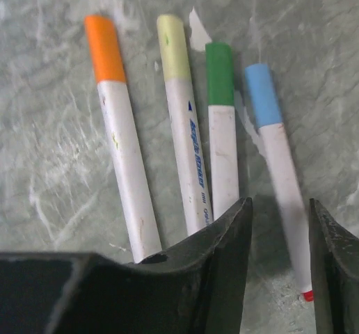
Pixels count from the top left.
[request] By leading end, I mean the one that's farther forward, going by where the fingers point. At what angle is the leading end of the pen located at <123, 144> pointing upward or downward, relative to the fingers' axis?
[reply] 43° up.
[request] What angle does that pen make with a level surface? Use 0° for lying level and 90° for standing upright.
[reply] 0°.
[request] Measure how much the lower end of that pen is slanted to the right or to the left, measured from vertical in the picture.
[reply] 13° right.
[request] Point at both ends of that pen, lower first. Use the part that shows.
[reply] <150, 258> and <94, 15>
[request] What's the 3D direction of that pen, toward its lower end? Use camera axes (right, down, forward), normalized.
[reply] [0.20, 0.98, -0.01]
